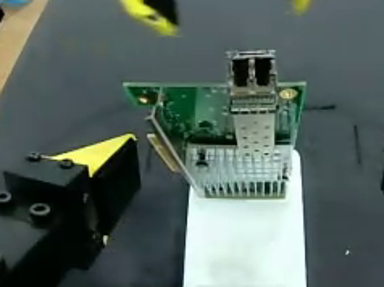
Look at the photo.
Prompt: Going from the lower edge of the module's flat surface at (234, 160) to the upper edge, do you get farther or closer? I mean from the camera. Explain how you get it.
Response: Normal (right, down, forward): x=-0.10, y=0.91, z=-0.41
Result: closer

